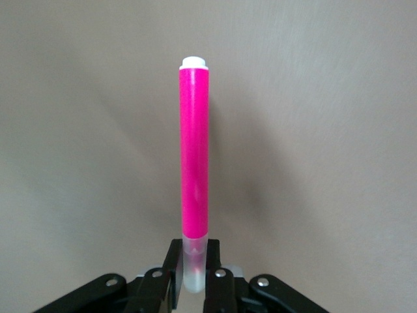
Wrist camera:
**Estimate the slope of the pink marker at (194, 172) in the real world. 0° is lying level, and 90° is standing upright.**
1°

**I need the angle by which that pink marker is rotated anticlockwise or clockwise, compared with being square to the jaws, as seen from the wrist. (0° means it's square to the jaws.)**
2° clockwise

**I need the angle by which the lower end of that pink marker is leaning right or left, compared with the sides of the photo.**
0°

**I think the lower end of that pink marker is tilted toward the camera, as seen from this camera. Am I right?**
Nope

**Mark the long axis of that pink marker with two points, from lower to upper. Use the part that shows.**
(195, 292) and (193, 56)

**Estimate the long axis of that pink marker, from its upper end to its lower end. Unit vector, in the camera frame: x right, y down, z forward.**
[-0.01, 0.96, 0.26]

